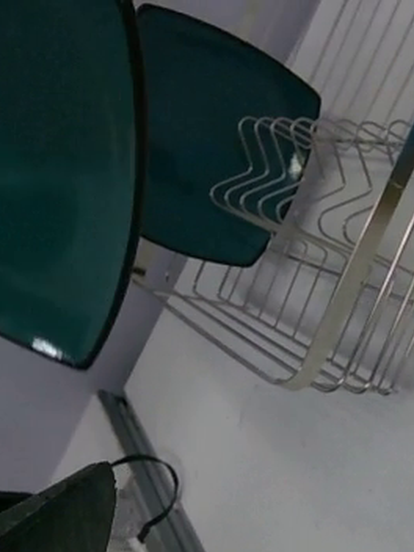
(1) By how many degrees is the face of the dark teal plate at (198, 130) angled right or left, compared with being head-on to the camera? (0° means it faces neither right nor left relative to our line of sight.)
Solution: right by 10°
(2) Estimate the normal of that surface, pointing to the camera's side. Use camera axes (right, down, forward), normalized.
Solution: x=0.18, y=0.14, z=-0.97
